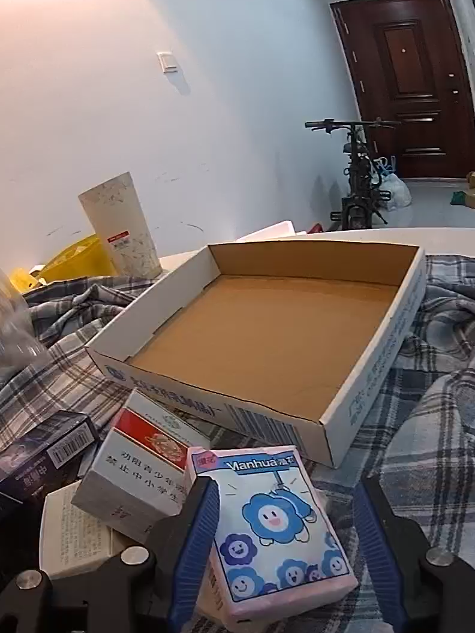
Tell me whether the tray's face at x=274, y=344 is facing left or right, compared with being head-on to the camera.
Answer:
left
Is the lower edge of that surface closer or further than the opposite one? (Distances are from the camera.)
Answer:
closer
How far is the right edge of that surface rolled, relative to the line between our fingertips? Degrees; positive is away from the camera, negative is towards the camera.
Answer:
-16
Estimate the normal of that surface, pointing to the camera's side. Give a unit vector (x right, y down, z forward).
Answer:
[-0.34, -0.80, -0.50]
